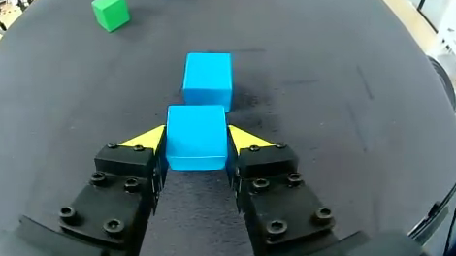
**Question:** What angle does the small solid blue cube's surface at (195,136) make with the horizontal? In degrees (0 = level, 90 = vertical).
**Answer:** 0 degrees.

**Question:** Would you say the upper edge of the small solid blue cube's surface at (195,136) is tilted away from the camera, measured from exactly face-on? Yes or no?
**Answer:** Yes.

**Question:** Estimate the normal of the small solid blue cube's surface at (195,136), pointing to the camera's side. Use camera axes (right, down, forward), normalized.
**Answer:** x=0.07, y=-0.41, z=-0.91

